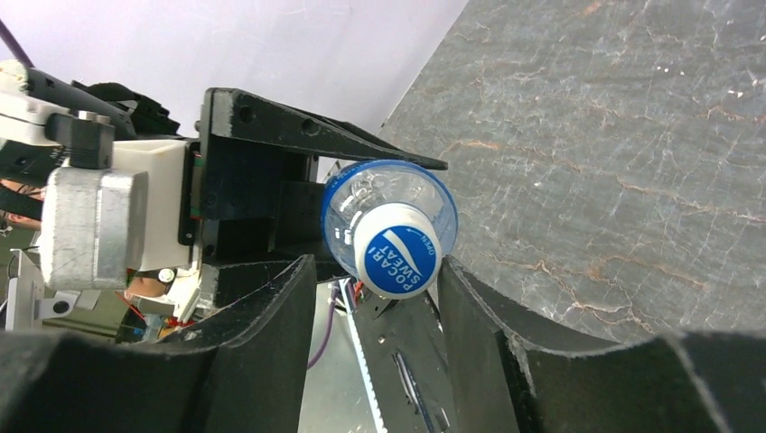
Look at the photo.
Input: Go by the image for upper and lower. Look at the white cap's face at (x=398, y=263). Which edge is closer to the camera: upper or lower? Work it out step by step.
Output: Normal (right, down, forward): [0.03, 0.23, -0.97]
Result: Upper.
